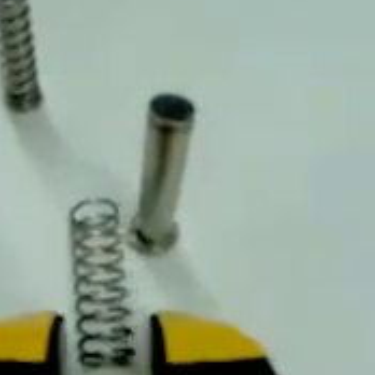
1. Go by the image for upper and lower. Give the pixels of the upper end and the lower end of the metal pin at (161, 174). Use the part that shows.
(172, 95) and (149, 254)
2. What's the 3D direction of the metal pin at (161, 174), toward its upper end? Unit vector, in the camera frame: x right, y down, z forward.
(0.13, -0.60, -0.79)
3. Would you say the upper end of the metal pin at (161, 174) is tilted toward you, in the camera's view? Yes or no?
yes
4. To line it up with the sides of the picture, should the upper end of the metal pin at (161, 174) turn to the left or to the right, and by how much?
turn it 8 degrees to the left
